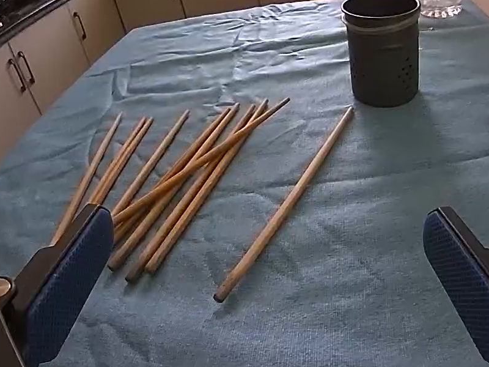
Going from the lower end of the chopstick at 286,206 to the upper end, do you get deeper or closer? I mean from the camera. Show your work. Ends: upper 352,107; lower 216,301
Axis, lower to upper (right, down, forward): (0.54, -0.64, 0.56)
Result: Deeper
